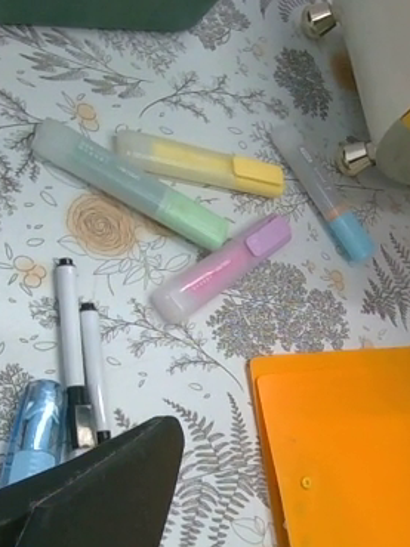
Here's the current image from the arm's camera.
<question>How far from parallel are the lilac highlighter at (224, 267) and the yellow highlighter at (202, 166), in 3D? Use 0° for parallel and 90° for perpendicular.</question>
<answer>37°</answer>
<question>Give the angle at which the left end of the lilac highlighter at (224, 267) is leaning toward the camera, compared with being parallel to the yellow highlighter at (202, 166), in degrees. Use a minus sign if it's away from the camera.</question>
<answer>9</answer>
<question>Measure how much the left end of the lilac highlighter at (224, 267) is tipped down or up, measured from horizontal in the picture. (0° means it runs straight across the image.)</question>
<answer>34° down</answer>
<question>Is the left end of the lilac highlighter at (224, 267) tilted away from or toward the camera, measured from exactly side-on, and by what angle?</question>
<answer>34° toward</answer>
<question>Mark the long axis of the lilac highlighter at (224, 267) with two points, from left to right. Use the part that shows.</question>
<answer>(158, 312) and (288, 223)</answer>
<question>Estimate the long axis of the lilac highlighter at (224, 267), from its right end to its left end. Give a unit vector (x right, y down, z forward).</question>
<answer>(-0.70, 0.49, -0.52)</answer>
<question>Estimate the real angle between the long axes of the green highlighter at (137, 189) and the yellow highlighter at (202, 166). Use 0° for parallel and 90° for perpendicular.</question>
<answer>23°</answer>
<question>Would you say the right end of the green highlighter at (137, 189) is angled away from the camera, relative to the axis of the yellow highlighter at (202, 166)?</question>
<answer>no</answer>
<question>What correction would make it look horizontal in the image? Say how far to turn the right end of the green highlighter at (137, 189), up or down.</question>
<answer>turn it 29° up</answer>
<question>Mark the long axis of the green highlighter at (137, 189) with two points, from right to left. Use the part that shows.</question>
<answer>(226, 240) and (35, 132)</answer>
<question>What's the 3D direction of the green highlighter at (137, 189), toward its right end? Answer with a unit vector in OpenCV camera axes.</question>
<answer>(0.86, 0.45, 0.22)</answer>
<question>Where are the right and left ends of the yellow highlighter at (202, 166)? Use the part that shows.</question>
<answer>(284, 184) and (114, 146)</answer>
